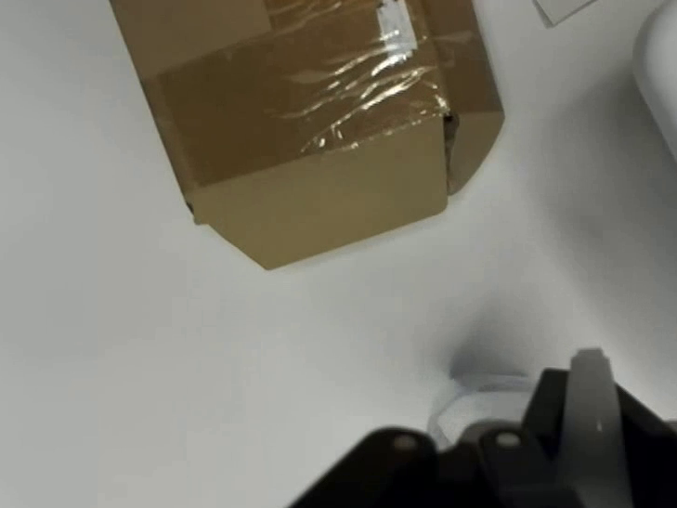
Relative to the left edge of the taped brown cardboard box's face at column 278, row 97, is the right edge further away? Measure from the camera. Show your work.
Normal (right, down, forward): [-0.23, 0.12, -0.97]
Result: No.

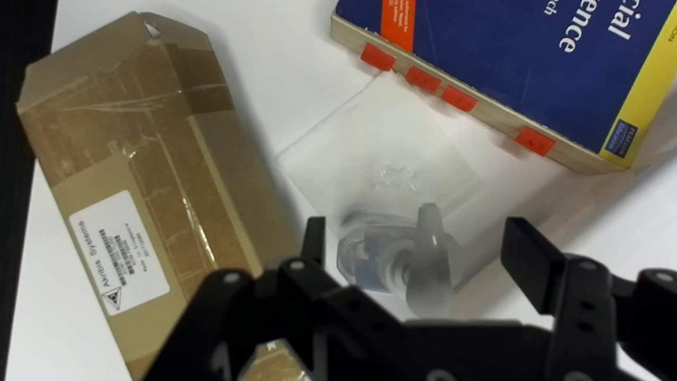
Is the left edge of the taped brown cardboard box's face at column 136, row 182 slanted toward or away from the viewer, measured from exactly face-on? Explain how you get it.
Normal (right, down, forward): [-0.11, 0.05, -0.99]
Result: Away.

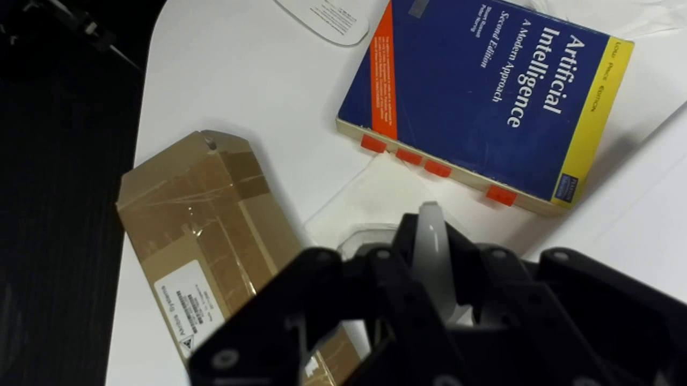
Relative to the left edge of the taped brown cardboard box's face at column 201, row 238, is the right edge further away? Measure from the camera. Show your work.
Normal (right, down, forward): [-0.18, -0.09, -0.98]
Result: No.

